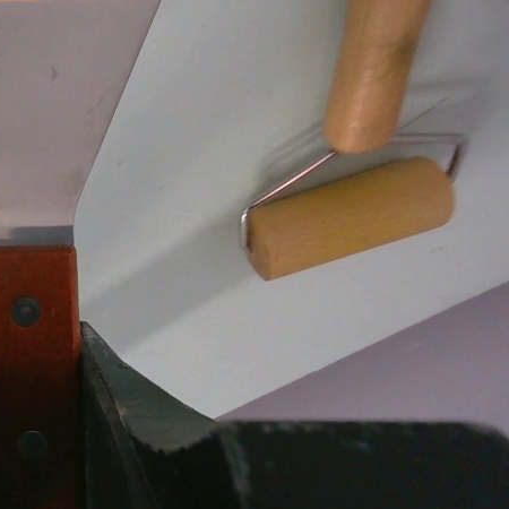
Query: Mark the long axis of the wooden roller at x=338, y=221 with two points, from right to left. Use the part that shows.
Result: x=451, y=184 and x=246, y=251
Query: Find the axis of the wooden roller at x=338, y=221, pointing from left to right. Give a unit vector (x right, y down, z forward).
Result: (0.90, -0.31, 0.32)
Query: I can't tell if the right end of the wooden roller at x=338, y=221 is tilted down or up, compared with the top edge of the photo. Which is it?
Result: Up.
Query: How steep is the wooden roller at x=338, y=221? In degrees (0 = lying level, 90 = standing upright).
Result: 1°.
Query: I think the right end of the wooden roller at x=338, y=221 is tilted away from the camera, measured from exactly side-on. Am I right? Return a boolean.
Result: True
